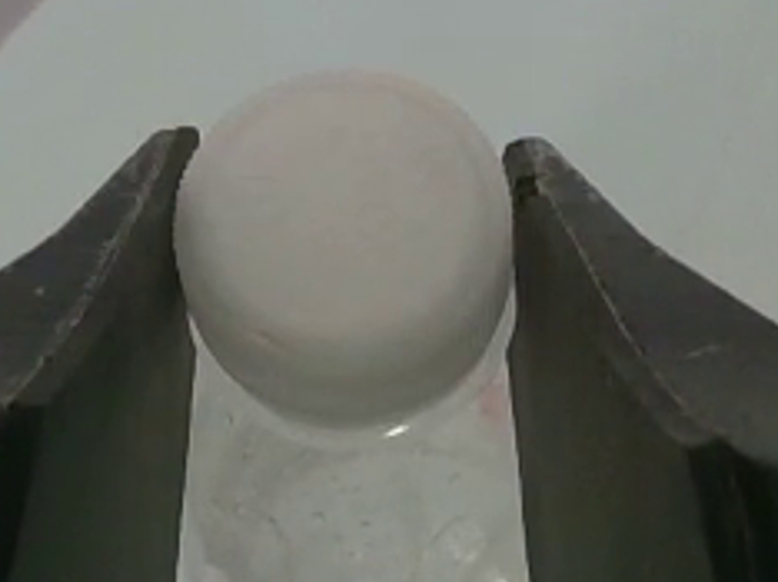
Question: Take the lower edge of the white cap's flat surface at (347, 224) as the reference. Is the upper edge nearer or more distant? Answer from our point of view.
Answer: More distant

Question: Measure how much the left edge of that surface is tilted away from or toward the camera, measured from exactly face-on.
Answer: Away by 4°

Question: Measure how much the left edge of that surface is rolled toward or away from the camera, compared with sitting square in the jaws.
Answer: Away by 3°

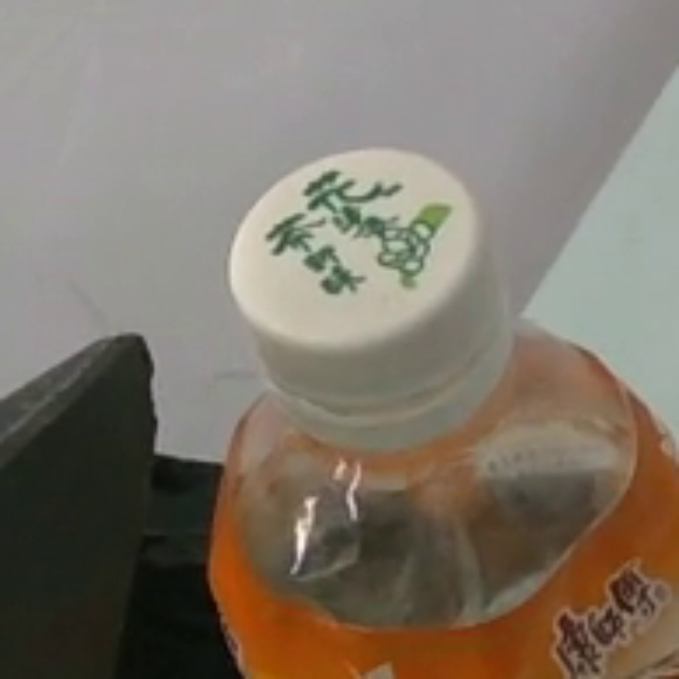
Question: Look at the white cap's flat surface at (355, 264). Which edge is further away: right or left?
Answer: Left

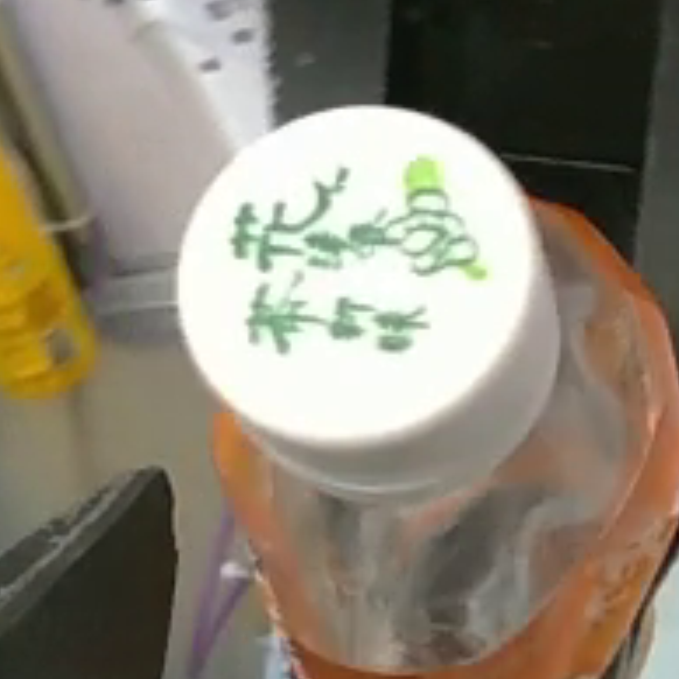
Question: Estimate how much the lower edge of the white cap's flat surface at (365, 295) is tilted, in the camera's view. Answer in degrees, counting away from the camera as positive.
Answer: -19

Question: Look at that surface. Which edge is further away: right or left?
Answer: Left

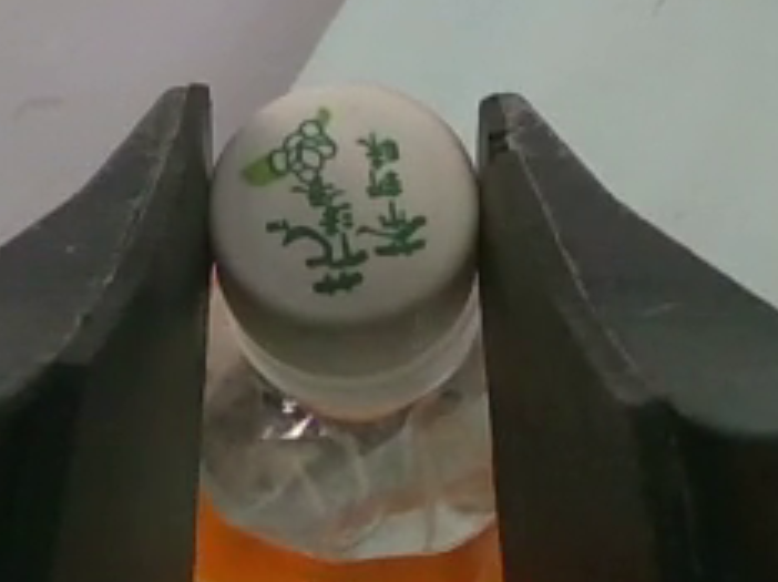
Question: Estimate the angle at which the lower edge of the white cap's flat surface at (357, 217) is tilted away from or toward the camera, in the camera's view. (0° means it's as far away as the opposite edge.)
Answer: Toward by 5°

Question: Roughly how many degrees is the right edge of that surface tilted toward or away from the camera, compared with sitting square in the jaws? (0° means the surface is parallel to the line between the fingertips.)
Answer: 0°

